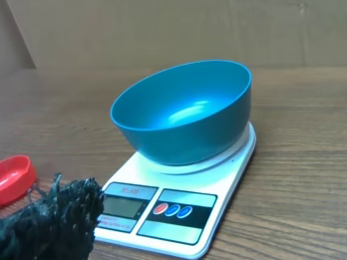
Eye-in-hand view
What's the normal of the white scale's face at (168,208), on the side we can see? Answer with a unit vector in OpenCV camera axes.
[-0.32, -0.76, -0.57]

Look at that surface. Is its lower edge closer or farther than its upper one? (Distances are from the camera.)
Closer.

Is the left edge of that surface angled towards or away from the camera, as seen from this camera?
Away.

